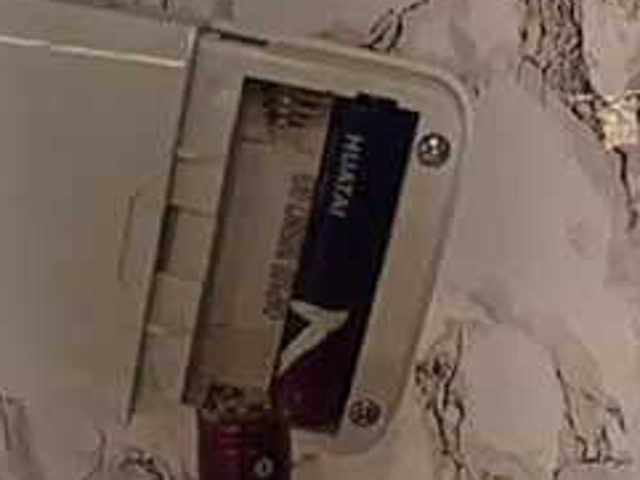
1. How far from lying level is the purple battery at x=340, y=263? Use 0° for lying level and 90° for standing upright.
4 degrees
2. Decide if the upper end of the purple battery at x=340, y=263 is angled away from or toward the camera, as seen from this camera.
Toward
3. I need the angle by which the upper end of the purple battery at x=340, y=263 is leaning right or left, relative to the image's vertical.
Right by 14 degrees
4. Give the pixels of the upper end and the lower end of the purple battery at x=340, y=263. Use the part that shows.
x=379, y=100 and x=298, y=426
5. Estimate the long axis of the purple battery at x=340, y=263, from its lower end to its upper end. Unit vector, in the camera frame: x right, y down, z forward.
(0.22, -0.93, -0.29)
